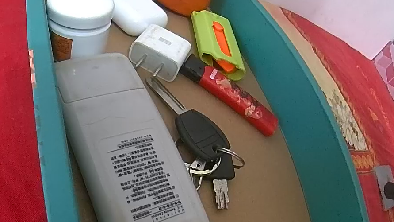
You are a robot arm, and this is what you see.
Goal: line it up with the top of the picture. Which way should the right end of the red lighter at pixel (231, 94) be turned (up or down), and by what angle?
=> Turn it up by 36°
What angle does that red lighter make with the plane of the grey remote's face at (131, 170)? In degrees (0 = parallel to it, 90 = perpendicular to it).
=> 2°
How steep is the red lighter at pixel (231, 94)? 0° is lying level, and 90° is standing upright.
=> 2°
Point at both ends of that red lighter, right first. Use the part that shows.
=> (275, 129) and (183, 63)
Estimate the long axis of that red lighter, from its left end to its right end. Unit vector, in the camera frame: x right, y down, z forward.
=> [0.84, 0.54, 0.06]
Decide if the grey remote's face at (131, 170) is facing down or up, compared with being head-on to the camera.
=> Up
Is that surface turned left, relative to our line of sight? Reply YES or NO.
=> NO
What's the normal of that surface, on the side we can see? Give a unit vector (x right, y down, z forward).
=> [0.43, -0.53, -0.73]
